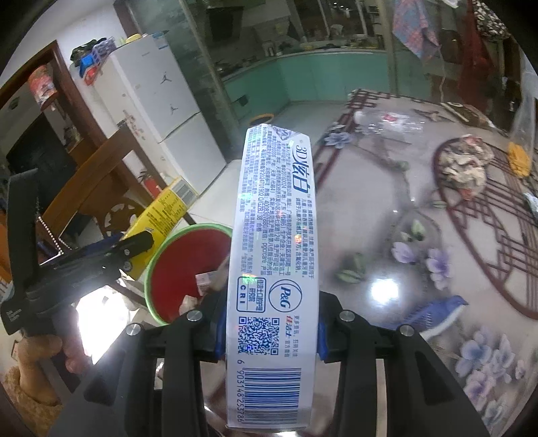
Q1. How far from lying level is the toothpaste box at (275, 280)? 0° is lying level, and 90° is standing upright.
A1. 19°

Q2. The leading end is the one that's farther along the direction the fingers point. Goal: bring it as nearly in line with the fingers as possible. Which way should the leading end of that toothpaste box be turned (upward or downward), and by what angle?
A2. turn it down by 57°

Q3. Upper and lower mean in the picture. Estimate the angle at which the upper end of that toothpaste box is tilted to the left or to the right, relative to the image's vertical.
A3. right by 2°

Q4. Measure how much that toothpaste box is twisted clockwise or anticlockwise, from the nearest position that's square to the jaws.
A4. clockwise by 2°

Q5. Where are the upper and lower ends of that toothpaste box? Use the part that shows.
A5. (279, 123) and (268, 432)

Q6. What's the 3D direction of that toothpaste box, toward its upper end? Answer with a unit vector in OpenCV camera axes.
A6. x=0.04, y=-0.93, z=0.35

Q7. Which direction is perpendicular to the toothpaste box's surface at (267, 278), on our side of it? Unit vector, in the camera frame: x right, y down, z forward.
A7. x=0.05, y=-0.35, z=-0.94

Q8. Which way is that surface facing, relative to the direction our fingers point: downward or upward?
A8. up

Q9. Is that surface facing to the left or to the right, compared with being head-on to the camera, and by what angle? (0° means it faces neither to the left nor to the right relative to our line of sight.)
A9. right by 2°

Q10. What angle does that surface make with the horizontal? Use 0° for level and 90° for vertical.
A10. 27°

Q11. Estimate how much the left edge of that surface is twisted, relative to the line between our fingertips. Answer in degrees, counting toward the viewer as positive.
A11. 3

